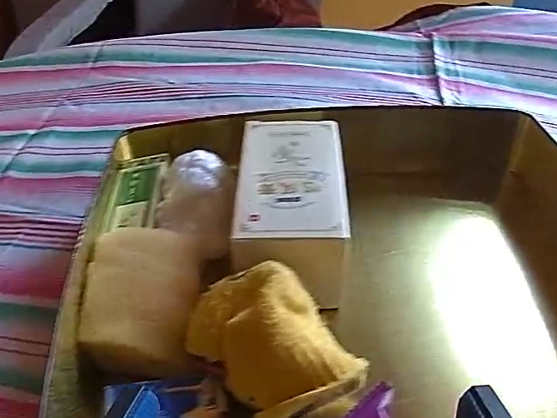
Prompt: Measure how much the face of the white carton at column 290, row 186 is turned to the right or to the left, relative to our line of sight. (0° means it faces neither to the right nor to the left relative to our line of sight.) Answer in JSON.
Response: {"direction": "left", "degrees": 2}

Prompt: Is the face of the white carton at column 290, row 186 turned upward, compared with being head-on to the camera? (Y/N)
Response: Y

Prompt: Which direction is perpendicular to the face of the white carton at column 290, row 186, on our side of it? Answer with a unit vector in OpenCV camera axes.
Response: (-0.04, -0.74, -0.67)

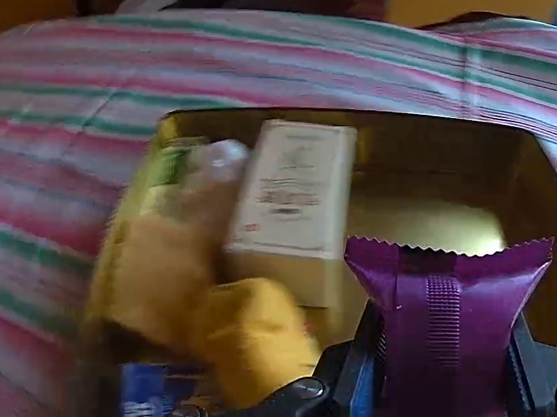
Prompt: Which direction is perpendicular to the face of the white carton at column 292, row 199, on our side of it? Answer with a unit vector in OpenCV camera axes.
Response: (-0.07, -0.63, -0.78)

